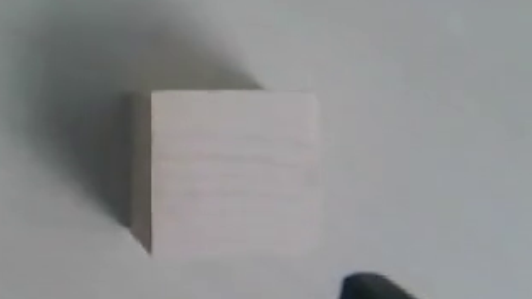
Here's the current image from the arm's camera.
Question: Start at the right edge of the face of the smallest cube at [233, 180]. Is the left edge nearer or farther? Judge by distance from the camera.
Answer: nearer

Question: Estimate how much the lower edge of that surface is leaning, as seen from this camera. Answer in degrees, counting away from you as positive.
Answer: 7

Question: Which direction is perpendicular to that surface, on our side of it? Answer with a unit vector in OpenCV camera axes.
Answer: x=0.28, y=0.09, z=-0.96

